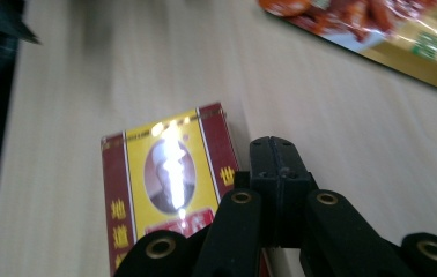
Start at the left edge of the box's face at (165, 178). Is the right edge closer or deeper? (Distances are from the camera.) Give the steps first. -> Normal (right, down, forward): x=-0.21, y=-0.36, z=-0.91
Result: closer
